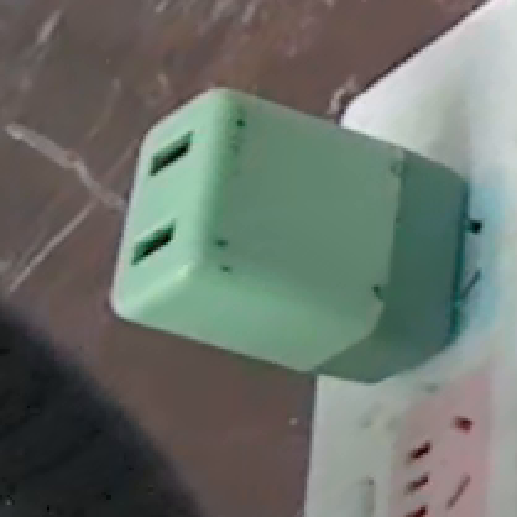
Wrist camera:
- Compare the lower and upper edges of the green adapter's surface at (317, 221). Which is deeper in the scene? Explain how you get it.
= Normal (right, down, forward): [0.47, -0.34, -0.81]
Result: upper
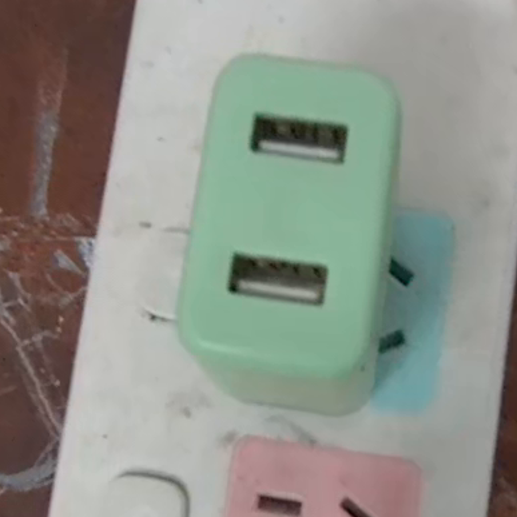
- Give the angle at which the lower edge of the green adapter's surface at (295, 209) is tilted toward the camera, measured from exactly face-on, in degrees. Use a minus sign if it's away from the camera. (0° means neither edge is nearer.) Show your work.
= Normal (right, down, forward): [-0.11, -0.22, -0.97]
Result: 16
